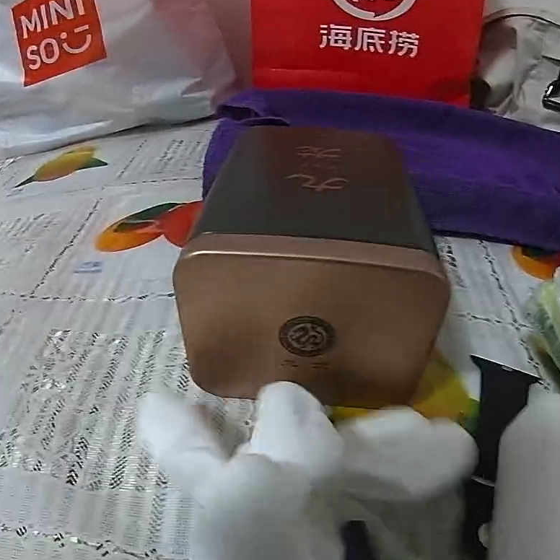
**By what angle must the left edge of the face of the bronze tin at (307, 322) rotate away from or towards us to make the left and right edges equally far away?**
Turn it towards us by 2 deg

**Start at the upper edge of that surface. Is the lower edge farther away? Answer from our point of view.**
Yes

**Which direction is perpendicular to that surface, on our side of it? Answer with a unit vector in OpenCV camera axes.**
(-0.06, 0.55, -0.83)

